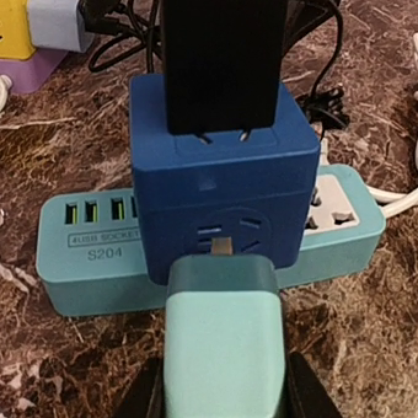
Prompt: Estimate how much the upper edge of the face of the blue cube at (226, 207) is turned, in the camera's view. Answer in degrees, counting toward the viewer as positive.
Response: 45

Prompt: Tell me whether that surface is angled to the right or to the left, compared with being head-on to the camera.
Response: Right.

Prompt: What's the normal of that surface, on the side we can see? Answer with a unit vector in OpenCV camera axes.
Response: (0.17, 0.70, -0.70)

